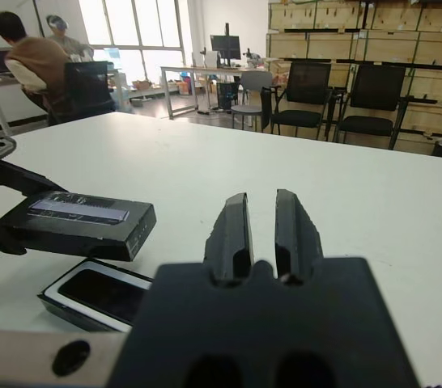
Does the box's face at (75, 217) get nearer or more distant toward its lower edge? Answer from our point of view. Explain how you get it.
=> Normal (right, down, forward): [0.02, -0.80, -0.60]
Result: nearer
